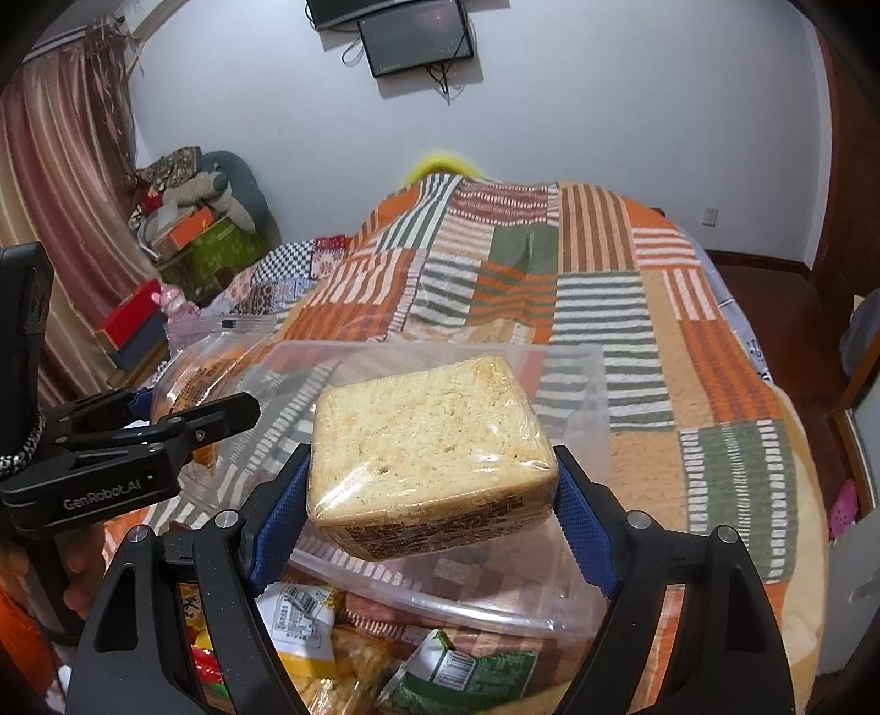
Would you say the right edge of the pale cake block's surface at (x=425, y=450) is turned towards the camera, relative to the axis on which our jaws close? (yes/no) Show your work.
Normal (right, down, forward): [-0.15, -0.74, -0.66]
Line between the fingertips: [1.00, 0.00, 0.03]
Result: Yes

